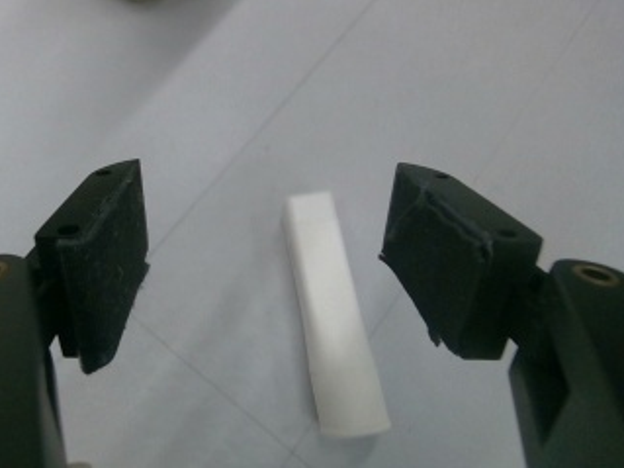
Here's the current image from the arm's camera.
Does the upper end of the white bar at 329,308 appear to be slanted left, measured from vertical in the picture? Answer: Yes
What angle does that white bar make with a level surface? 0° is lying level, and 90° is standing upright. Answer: 0 degrees
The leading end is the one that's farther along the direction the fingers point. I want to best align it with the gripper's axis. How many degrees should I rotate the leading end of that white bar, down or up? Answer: Turn it 56 degrees down
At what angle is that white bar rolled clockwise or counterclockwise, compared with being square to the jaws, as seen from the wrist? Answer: 11 degrees counterclockwise
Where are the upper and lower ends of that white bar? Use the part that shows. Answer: 304,194 and 357,436
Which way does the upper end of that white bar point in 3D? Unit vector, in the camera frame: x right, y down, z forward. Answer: (-0.21, -0.95, 0.25)
